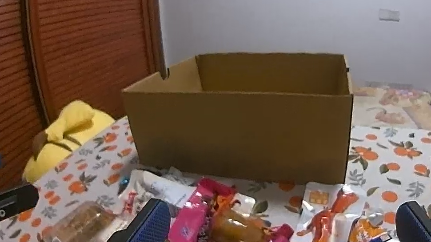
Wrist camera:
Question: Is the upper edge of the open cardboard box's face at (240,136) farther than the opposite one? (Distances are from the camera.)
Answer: No

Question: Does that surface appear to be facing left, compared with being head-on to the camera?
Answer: Yes

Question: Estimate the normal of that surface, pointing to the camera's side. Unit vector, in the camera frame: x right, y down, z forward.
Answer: (-0.38, 0.46, -0.81)

